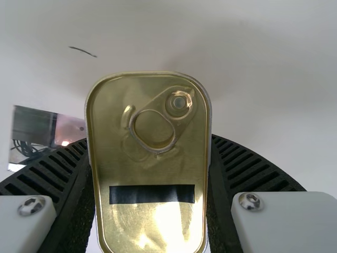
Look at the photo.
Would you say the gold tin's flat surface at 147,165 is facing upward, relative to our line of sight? no
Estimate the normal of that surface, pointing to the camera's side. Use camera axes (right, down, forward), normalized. [0.01, 0.13, -0.99]
